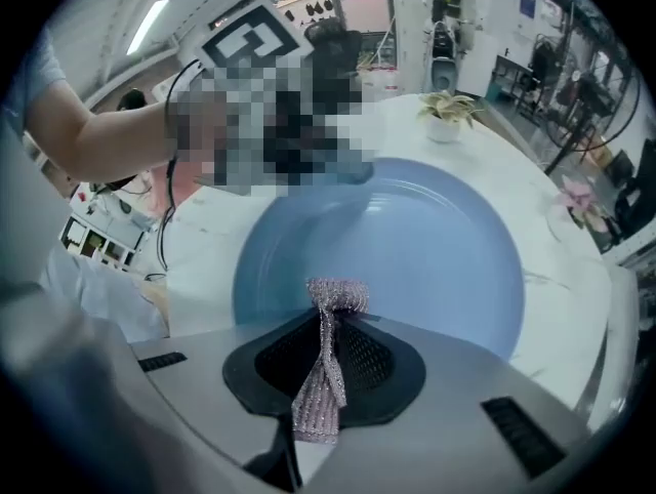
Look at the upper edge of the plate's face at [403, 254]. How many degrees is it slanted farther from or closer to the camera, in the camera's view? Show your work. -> Normal (right, down, forward): [-0.25, -0.37, -0.90]
Result: 19 degrees farther
